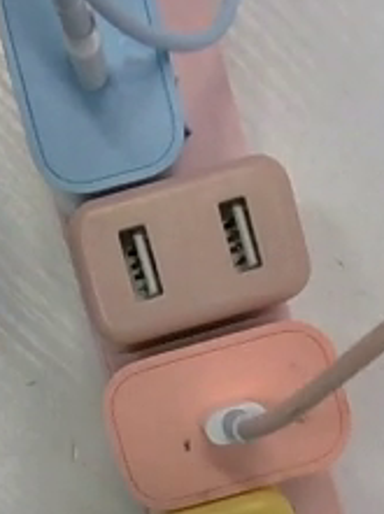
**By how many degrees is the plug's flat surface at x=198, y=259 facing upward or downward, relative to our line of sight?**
Up by 7 degrees

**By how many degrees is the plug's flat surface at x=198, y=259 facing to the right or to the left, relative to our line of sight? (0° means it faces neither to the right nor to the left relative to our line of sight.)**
Right by 3 degrees

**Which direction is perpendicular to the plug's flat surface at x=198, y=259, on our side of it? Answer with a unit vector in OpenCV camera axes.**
x=0.04, y=-0.13, z=-0.99

